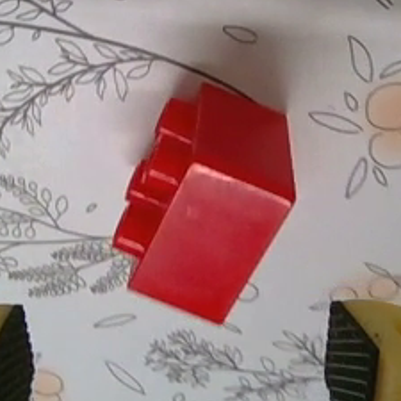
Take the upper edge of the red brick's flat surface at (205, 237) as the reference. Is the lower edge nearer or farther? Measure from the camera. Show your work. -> Normal (right, down, forward): x=-0.05, y=0.58, z=-0.82
Result: Farther
